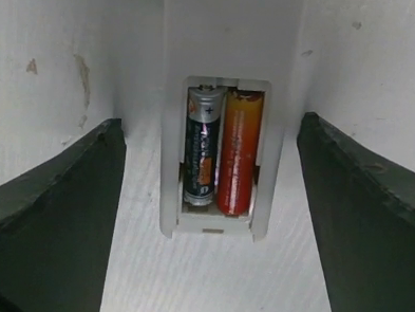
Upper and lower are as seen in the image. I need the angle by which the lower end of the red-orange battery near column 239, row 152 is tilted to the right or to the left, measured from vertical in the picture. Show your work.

Ends: lower column 232, row 215; upper column 246, row 90
Result: 6 deg left

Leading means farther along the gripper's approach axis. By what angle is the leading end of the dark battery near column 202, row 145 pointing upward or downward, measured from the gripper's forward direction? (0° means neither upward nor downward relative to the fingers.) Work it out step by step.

Ends: upper column 205, row 86; lower column 198, row 205
Axis, lower to upper (right, down, forward): (0.06, -0.78, -0.62)
Fingers: (0.01, -0.87, 0.49)
Result: 68 deg up

